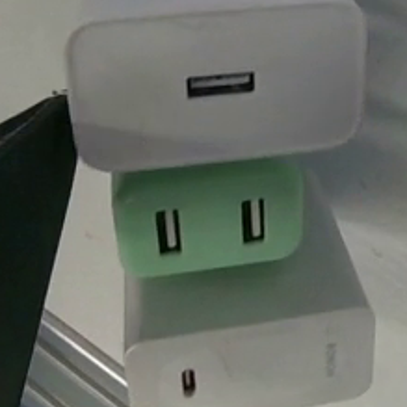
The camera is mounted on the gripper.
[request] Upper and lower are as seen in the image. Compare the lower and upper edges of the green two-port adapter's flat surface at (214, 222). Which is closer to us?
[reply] Upper
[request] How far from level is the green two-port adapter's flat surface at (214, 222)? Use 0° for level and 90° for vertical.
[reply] 35°
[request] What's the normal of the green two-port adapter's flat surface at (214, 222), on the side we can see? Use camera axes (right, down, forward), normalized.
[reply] [0.06, 0.51, -0.86]
